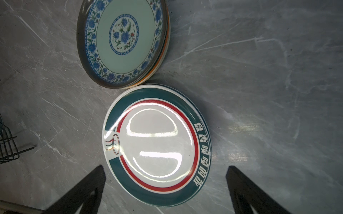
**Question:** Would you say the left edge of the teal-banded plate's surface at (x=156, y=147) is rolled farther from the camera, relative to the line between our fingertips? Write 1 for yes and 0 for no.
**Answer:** 1

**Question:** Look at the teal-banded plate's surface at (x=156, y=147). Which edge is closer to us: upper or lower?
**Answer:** the upper edge

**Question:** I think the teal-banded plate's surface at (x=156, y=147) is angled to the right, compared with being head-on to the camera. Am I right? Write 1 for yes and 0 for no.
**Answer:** 0

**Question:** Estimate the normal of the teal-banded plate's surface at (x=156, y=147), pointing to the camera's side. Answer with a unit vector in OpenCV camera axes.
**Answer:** x=-0.26, y=0.14, z=-0.95

